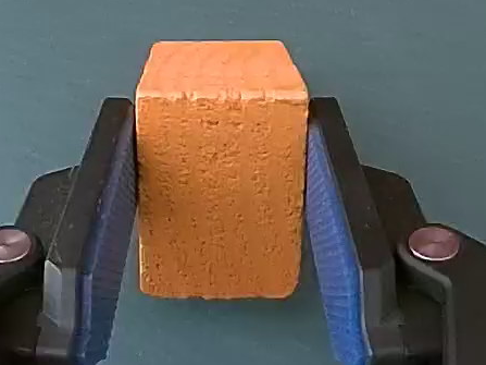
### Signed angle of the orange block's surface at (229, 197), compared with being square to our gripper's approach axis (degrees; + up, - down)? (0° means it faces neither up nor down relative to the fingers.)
11

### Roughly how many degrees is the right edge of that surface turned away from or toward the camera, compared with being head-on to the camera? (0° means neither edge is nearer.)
1 degree toward

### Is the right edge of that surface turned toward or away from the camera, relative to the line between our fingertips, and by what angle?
2 degrees toward

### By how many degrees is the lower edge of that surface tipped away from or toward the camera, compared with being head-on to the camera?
26 degrees away

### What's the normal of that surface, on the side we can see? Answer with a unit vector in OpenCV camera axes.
x=0.00, y=0.42, z=-0.91

